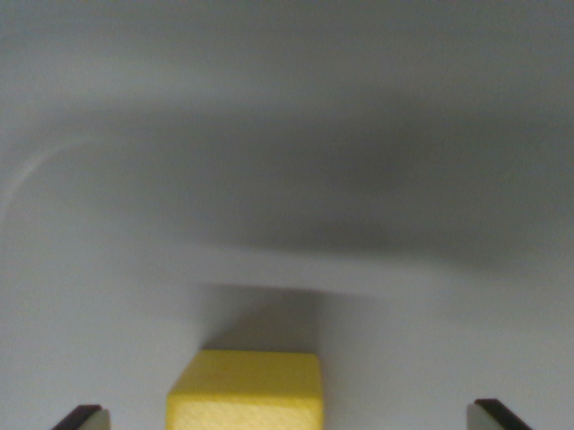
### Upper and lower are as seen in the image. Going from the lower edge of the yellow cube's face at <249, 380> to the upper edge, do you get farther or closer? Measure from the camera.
Farther

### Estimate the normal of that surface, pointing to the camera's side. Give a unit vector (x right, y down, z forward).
(0.03, -1.00, -0.03)

